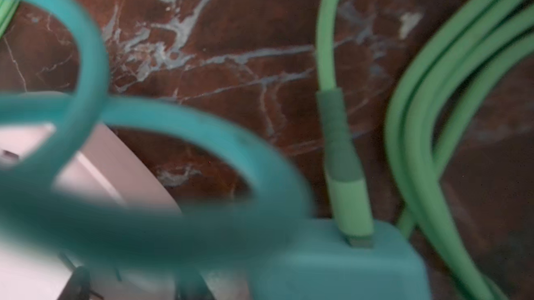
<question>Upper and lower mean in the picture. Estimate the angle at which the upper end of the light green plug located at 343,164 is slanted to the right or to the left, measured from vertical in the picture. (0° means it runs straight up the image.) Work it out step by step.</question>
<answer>Ends: upper 328,89; lower 358,246
Result: Left by 11°</answer>
